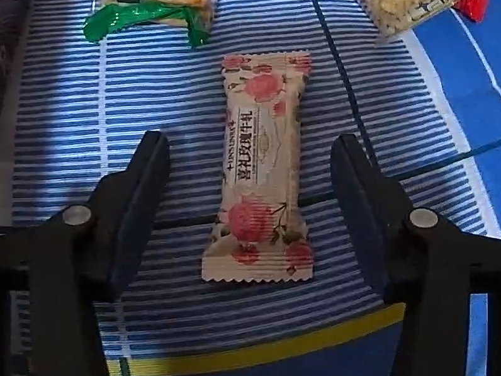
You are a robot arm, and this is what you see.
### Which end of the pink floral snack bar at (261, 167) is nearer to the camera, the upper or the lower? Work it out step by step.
Ends: lower (256, 283); upper (264, 50)
Axis, upper to lower (right, down, forward): [-0.04, 0.98, -0.21]
Result: the lower end

